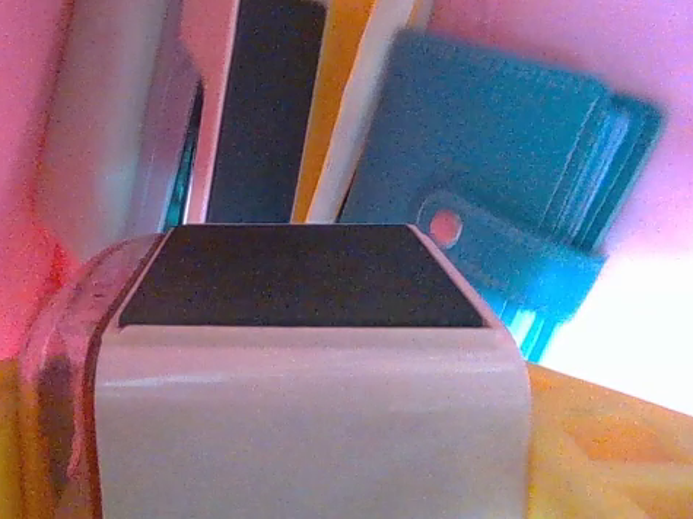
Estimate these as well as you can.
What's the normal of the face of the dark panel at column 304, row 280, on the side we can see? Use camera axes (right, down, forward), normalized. (0.04, -0.92, -0.39)
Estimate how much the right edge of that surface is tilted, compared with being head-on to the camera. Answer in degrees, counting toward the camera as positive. -3
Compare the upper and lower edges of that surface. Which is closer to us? Lower.
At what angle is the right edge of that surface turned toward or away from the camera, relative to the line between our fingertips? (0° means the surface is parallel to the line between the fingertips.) Away by 1°.
